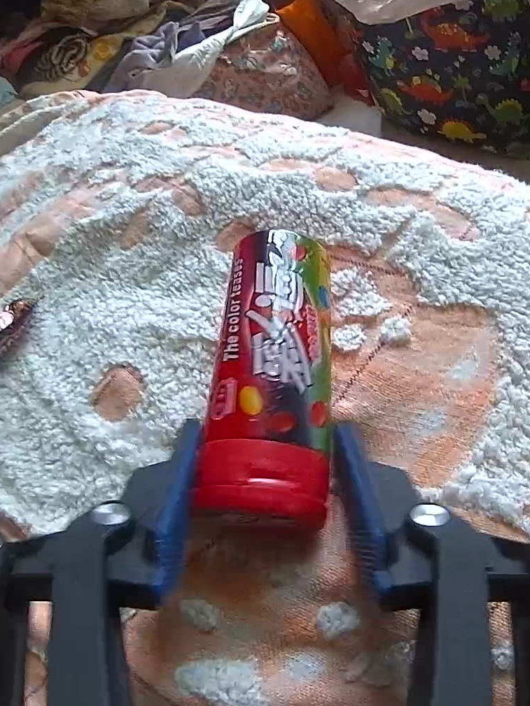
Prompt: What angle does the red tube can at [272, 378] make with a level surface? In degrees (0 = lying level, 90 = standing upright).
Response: 1°

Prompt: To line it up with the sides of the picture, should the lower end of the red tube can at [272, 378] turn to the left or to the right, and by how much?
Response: turn it right by 5°

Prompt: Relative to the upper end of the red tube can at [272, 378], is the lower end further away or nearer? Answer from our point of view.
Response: nearer

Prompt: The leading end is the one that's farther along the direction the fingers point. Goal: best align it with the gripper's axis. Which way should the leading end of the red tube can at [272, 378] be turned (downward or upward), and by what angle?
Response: turn it down by 41°

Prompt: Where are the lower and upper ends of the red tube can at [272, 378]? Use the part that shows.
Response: [259, 526] and [284, 230]

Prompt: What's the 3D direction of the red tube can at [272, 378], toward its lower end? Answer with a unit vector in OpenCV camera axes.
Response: [-0.08, 0.86, -0.51]

